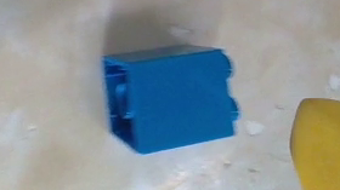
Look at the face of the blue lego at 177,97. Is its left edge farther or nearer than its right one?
nearer

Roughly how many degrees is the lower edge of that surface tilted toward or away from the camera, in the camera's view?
8 degrees away

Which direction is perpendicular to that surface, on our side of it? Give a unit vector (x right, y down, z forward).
[0.40, 0.13, -0.91]

